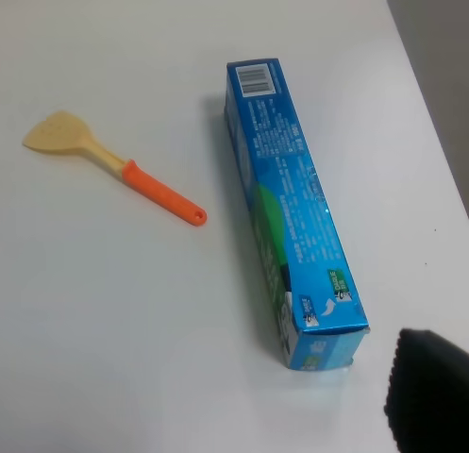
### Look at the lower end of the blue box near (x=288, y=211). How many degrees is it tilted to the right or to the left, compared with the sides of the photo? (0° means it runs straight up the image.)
15 degrees right.

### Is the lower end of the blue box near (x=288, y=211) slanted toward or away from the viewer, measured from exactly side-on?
Toward.

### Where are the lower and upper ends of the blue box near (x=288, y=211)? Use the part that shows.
(x=330, y=368) and (x=248, y=57)

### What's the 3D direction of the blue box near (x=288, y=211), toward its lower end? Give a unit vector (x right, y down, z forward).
(0.16, 0.83, -0.53)

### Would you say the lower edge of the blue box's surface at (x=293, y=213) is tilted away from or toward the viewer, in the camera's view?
Toward.

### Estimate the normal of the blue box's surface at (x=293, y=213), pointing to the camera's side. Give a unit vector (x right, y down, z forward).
(0.06, -0.56, -0.83)

